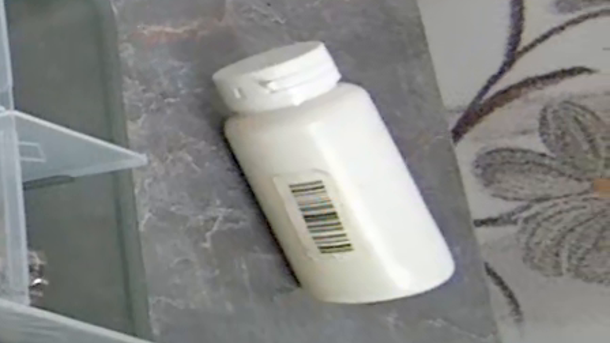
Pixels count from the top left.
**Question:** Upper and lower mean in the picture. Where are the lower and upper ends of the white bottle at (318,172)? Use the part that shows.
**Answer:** (379,303) and (262,51)

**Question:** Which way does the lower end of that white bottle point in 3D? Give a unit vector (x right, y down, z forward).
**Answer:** (0.30, 0.93, 0.19)

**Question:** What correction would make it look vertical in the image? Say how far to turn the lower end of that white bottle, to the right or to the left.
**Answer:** turn it 25° left

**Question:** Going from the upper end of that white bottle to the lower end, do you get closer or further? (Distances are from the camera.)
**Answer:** further

